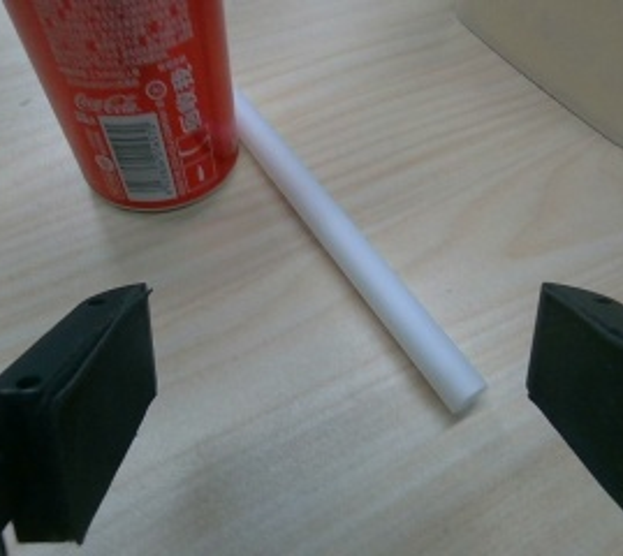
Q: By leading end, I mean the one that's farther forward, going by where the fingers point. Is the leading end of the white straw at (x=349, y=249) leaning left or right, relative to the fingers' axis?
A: Left.
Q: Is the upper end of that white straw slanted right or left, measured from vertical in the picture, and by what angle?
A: 39 degrees left.
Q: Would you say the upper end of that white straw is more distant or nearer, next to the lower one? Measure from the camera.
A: More distant.
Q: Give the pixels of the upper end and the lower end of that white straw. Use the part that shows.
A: (x=226, y=96) and (x=473, y=403)
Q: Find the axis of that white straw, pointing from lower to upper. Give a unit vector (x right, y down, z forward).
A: [-0.51, -0.71, 0.47]
